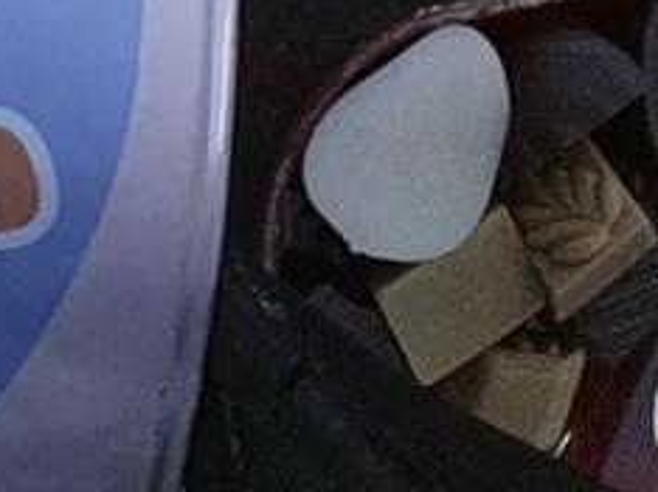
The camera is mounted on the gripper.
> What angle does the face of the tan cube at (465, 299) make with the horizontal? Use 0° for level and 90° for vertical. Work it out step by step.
Normal (right, down, forward): [0.25, 0.37, -0.90]
Up: [0.32, 0.34, -0.88]
Result: 4°
